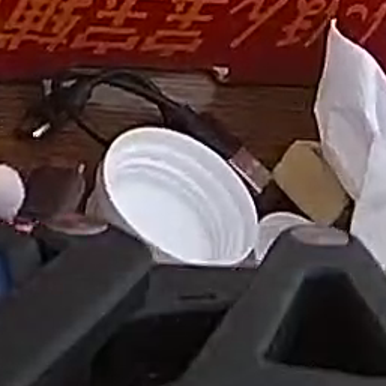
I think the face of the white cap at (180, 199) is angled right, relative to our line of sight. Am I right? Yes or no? Yes.
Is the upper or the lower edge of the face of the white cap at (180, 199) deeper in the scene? Upper.
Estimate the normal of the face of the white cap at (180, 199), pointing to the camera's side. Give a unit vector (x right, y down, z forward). [0.49, -0.66, -0.57]
